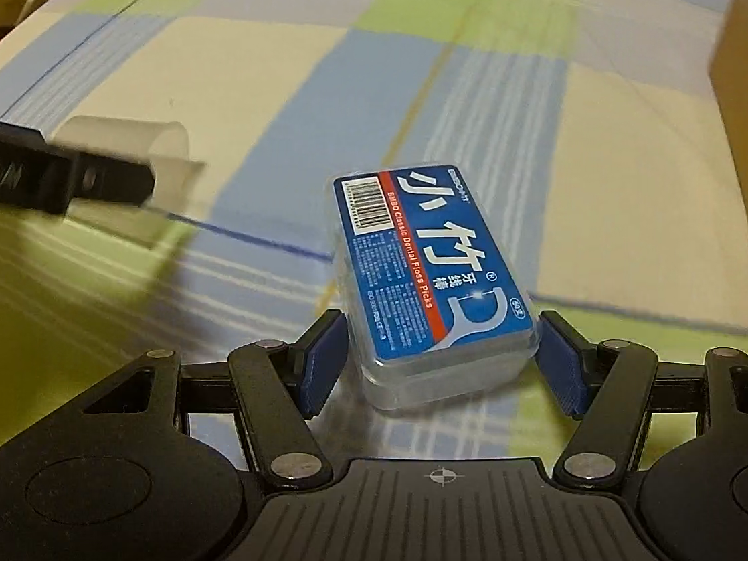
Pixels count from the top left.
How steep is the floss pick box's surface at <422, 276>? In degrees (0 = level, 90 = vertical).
2°
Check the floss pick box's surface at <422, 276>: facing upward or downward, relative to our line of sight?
upward
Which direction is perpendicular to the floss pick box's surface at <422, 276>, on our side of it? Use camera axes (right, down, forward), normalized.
[-0.03, -0.54, -0.84]
